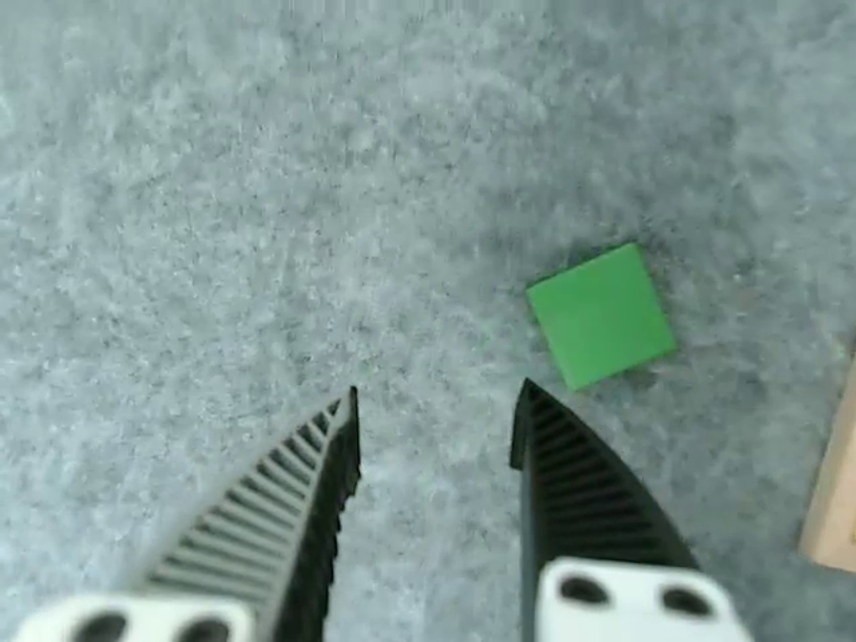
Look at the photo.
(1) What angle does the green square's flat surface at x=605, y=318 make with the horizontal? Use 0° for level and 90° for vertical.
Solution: 1°
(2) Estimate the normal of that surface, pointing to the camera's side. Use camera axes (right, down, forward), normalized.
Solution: x=-0.04, y=0.08, z=-1.00
